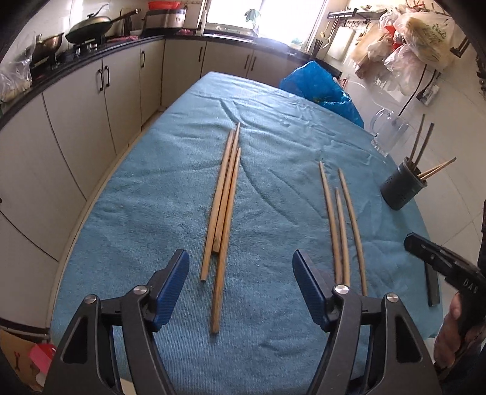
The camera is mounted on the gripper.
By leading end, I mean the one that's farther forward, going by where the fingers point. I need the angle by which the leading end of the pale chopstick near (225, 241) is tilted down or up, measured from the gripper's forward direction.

36° up.

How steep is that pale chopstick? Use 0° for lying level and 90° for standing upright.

1°.

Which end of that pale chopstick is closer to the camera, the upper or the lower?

Lower.

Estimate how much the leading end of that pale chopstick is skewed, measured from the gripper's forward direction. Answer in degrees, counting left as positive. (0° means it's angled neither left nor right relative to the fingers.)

-6

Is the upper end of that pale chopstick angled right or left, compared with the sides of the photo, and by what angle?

8° right.

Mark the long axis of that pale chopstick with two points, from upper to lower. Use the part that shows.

(239, 147) and (213, 333)

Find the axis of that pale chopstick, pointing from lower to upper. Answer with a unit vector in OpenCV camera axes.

(0.08, -0.76, 0.64)

